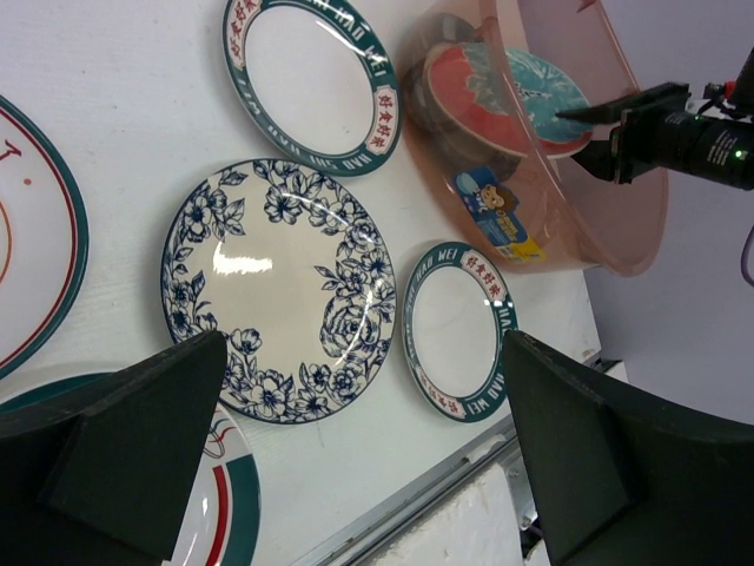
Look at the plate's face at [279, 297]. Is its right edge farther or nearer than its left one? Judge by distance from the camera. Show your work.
Normal (right, down, forward): (0.64, -0.16, -0.75)
Result: farther
